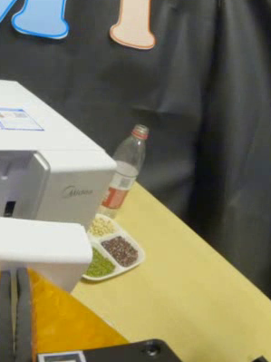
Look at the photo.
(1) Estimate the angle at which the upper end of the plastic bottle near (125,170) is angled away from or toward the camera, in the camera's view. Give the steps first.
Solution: Ends: upper (140,124); lower (108,215)
Axis, lower to upper (right, down, forward): x=0.30, y=-0.90, z=-0.31
Result: toward by 17°
